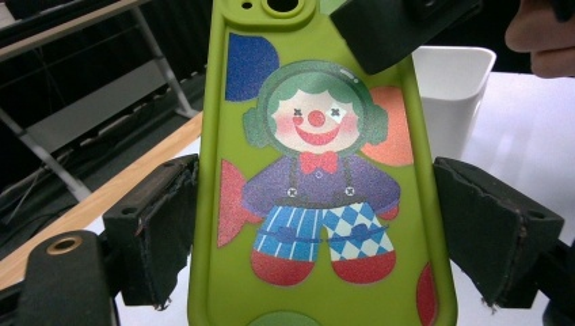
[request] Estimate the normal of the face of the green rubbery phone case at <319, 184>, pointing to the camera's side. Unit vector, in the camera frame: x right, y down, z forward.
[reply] (0.01, -0.31, -0.95)
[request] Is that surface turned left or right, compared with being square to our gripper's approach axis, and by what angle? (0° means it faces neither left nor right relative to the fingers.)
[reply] 0 degrees
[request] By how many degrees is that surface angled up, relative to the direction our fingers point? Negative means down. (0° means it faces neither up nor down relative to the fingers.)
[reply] 36
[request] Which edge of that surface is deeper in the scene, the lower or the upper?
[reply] the upper edge
